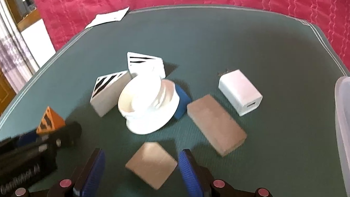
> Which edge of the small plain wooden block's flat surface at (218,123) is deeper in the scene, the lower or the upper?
Upper.
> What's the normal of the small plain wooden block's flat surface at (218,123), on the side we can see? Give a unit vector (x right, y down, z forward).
x=-0.13, y=-0.67, z=-0.73
